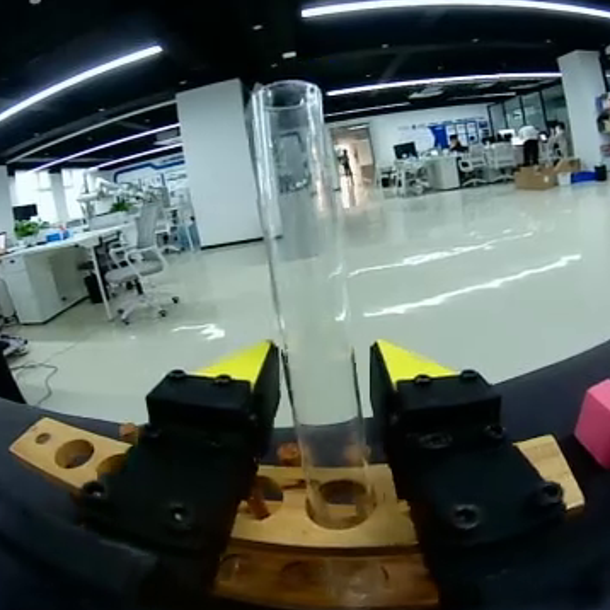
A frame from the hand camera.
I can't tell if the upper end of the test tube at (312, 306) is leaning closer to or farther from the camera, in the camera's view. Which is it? Closer to the camera.
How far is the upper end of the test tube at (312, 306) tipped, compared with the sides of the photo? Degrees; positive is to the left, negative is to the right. 8
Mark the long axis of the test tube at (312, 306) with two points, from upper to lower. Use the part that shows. (285, 81) and (348, 526)
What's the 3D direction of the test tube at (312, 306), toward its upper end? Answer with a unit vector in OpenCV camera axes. x=-0.13, y=-0.97, z=-0.20
